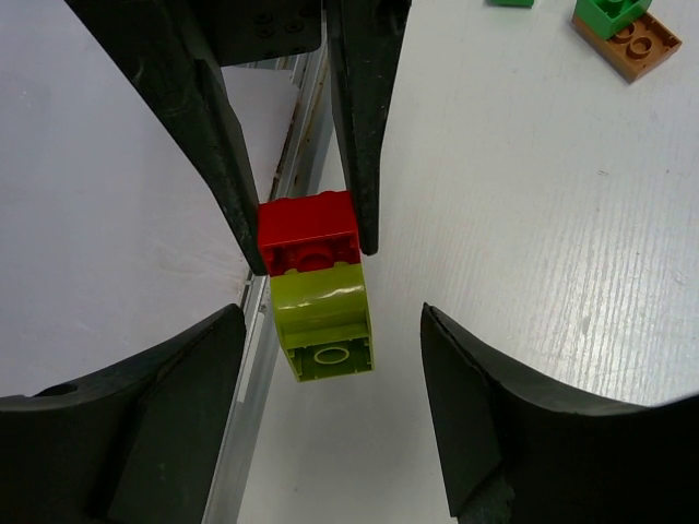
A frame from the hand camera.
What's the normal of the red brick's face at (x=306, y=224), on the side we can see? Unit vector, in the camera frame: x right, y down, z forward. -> x=-0.09, y=-0.58, z=-0.81
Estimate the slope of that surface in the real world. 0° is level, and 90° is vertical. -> 28 degrees
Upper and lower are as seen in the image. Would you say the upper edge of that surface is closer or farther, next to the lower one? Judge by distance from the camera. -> Farther
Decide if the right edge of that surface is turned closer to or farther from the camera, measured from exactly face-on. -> Closer
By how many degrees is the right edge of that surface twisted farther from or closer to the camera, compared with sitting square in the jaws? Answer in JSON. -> {"direction": "closer", "degrees": 5}
